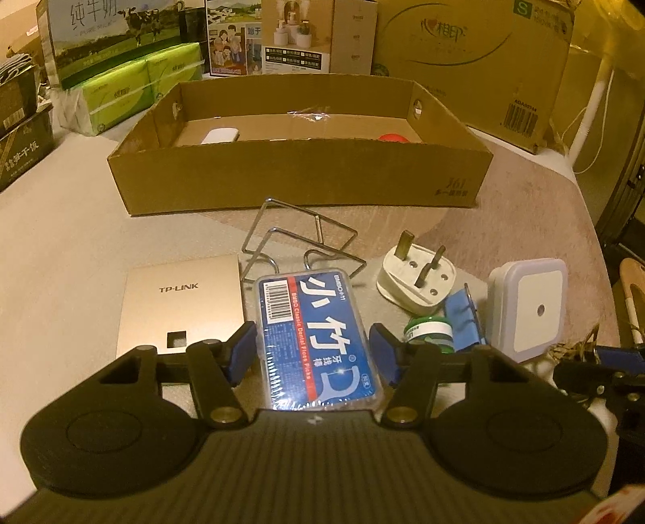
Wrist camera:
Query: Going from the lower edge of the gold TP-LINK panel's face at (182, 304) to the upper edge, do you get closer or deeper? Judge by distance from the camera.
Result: Deeper.
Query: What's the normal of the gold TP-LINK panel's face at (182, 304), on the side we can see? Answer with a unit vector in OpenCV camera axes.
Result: (0.07, -0.64, -0.77)
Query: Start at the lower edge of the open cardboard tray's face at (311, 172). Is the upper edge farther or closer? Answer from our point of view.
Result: Closer.
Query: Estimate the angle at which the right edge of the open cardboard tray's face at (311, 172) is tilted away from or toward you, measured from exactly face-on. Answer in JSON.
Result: {"direction": "away", "degrees": 6}
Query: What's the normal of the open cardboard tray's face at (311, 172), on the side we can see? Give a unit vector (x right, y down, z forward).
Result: (0.11, 0.77, -0.63)
